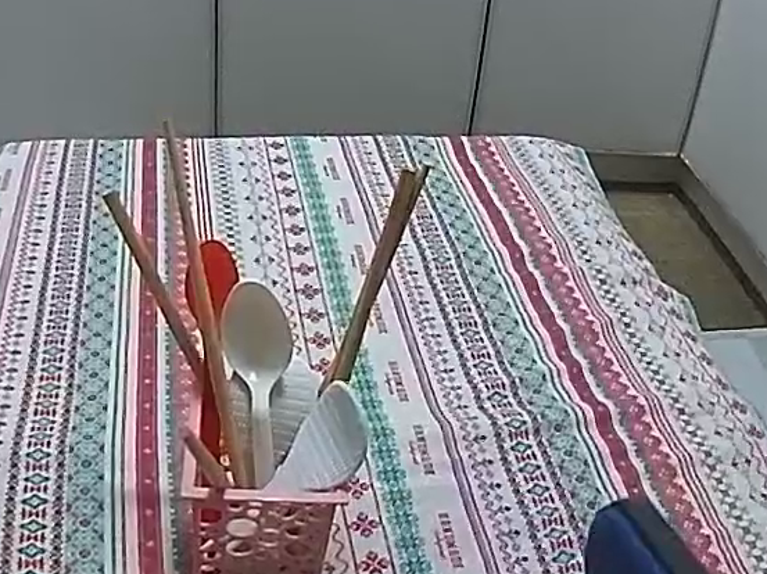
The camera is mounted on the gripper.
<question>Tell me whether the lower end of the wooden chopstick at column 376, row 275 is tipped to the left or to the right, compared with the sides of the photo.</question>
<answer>Left</answer>
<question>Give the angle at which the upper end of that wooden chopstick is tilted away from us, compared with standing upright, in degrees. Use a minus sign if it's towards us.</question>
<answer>23</answer>
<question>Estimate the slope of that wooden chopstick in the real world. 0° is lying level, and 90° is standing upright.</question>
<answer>65°</answer>
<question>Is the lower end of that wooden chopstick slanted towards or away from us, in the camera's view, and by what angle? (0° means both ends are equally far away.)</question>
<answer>12° away</answer>
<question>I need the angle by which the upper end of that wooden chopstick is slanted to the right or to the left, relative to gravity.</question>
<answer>11° right</answer>
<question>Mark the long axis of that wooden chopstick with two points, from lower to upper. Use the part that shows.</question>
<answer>column 333, row 388 and column 416, row 161</answer>
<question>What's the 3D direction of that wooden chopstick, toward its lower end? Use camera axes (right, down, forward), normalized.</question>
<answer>x=-0.34, y=0.91, z=0.22</answer>
